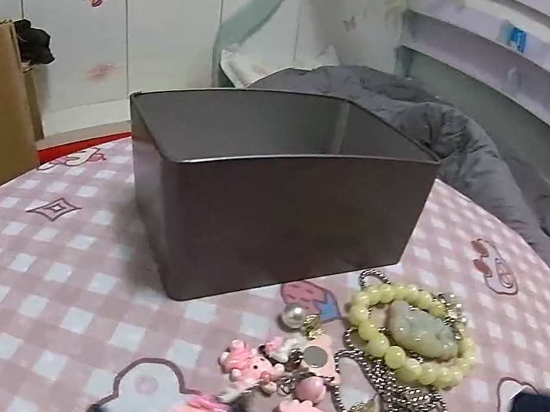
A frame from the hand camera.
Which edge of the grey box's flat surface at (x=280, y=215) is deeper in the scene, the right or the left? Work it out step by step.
Normal (right, down, forward): x=0.43, y=0.54, z=-0.73
Result: Right

